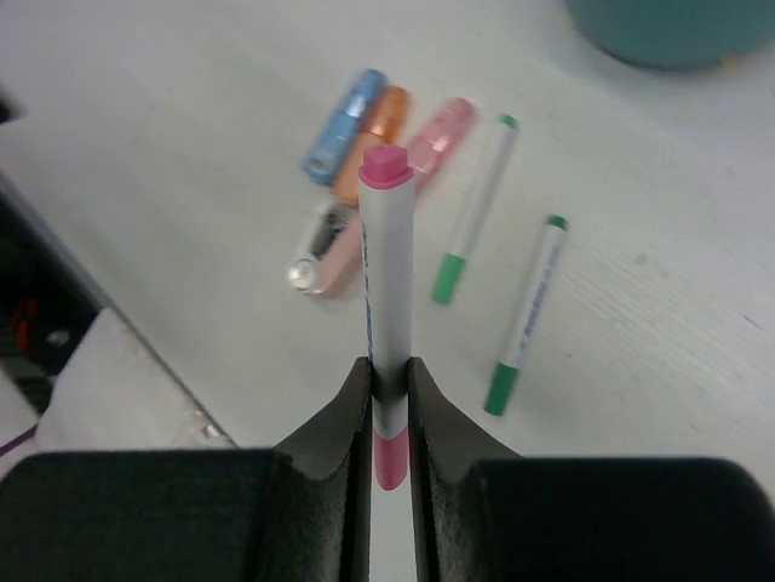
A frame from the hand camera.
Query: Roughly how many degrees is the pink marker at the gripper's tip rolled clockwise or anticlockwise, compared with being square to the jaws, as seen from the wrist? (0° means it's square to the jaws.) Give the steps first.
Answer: Ends: upper (383, 145); lower (393, 489)
Axis, lower to upper (right, down, forward): [-0.02, -0.82, -0.57]
Fingers: [0.01, -0.76, 0.65]
Result: 1° anticlockwise
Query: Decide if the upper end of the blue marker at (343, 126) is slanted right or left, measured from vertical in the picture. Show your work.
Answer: Ends: upper (374, 67); lower (314, 181)
Result: right
